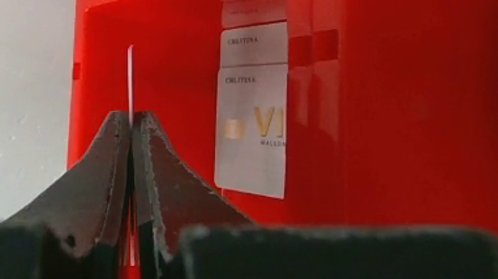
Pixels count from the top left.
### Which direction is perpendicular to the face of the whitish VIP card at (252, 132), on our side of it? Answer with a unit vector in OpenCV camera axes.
[-0.66, -0.02, -0.75]

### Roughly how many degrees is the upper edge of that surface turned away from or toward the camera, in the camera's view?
2 degrees away

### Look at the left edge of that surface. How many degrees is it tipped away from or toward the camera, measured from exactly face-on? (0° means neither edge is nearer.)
41 degrees away

